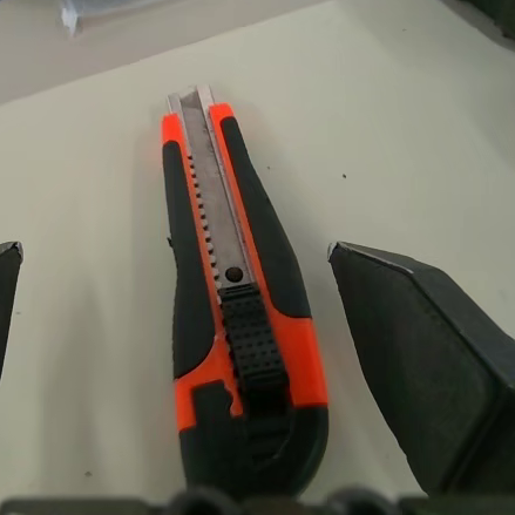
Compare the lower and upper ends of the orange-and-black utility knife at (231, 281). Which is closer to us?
the lower end
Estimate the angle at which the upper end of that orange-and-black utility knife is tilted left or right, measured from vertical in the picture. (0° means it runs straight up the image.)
10 degrees left
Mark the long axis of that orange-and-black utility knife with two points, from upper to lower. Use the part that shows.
(195, 88) and (270, 496)
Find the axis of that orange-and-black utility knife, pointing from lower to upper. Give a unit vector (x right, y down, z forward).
(-0.18, -0.80, 0.57)
